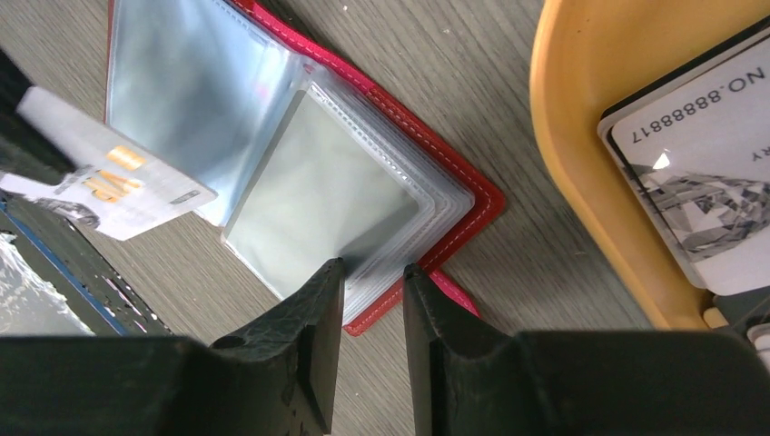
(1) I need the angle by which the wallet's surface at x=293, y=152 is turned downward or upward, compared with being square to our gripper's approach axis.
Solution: Up by 22°.
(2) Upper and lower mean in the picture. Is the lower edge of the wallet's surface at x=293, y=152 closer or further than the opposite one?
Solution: Further.
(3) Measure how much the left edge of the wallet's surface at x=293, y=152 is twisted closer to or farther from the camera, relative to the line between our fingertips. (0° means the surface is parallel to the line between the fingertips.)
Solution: Farther by 24°.
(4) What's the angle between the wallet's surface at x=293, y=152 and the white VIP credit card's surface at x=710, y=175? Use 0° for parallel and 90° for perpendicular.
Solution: 2°.
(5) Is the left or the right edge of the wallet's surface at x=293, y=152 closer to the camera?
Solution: Right.
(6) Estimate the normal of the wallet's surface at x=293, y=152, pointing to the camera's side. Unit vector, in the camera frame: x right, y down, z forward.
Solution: (-0.40, 0.42, -0.82)
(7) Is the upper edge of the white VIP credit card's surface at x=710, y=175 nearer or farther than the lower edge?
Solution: Nearer.
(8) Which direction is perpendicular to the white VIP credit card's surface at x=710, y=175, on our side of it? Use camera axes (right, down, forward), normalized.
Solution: (-0.41, 0.44, -0.80)
